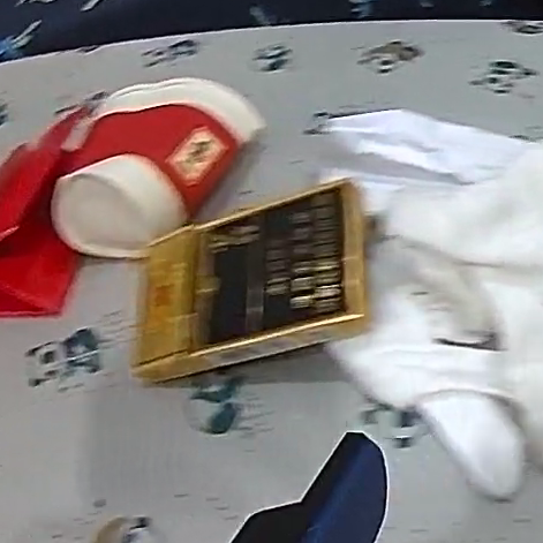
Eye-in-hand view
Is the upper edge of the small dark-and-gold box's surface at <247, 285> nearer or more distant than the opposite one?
More distant.
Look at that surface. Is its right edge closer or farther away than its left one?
Closer.
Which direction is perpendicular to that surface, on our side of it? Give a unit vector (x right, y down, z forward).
x=-0.48, y=-0.46, z=-0.75
